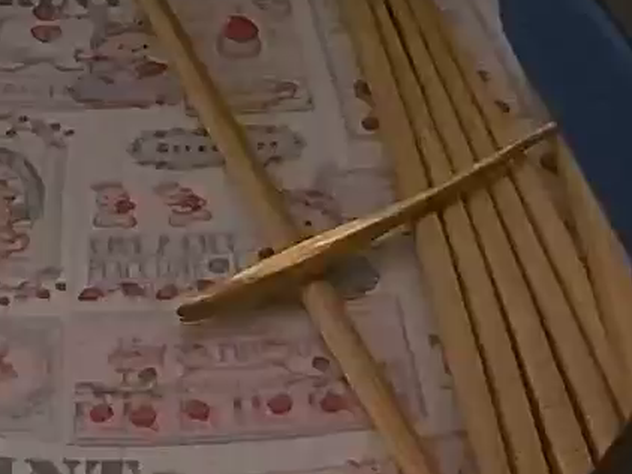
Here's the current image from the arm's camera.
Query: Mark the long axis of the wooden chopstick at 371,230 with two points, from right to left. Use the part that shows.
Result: 555,126 and 177,314
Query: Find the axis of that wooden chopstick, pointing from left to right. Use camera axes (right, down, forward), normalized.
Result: x=0.82, y=-0.38, z=0.42
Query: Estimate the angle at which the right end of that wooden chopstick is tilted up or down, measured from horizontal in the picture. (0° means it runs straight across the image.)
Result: 27 degrees up
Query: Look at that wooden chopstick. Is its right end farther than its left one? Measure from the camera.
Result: yes
